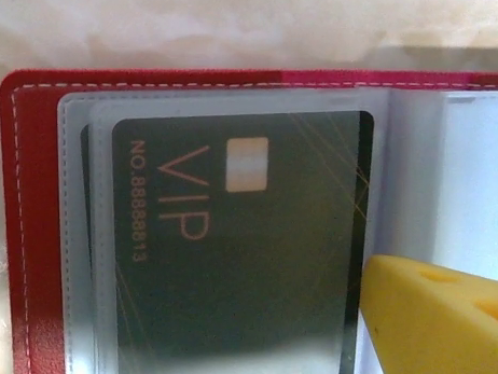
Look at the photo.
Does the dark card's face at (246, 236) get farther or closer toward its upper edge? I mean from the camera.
Closer.

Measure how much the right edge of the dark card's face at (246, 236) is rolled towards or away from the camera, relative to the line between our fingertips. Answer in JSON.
{"direction": "away", "degrees": 15}

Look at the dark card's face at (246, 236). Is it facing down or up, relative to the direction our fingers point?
Up.

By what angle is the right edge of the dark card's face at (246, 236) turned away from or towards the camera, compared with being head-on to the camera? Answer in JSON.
{"direction": "away", "degrees": 29}

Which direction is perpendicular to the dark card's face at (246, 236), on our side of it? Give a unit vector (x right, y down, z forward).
[0.46, 0.30, -0.83]

